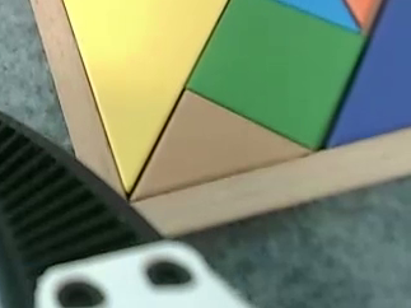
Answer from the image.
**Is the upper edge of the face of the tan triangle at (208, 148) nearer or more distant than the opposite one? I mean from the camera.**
more distant

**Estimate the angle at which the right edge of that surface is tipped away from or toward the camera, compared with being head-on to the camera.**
away by 6 deg

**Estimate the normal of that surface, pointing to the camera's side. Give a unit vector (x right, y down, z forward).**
(0.10, -0.18, -0.98)

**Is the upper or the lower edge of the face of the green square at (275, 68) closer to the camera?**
lower

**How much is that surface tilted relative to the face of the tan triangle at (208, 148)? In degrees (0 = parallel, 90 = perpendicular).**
1 deg

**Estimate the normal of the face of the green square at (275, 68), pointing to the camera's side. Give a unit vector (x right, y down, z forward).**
(0.10, -0.20, -0.97)

